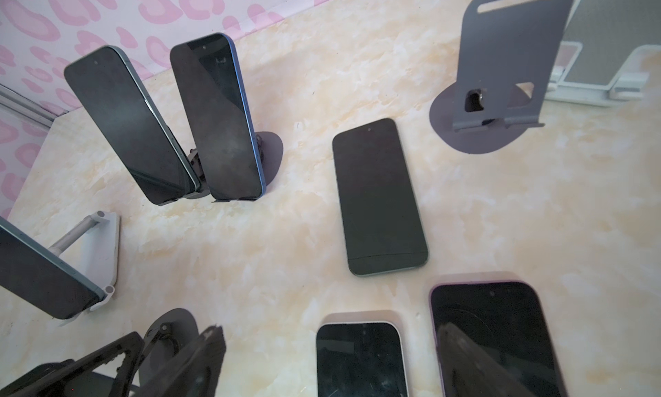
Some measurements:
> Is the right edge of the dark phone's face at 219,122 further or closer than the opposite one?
closer
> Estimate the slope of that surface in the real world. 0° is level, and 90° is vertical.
42 degrees
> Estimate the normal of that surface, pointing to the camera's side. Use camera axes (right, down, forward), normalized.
(-0.24, 0.33, -0.91)
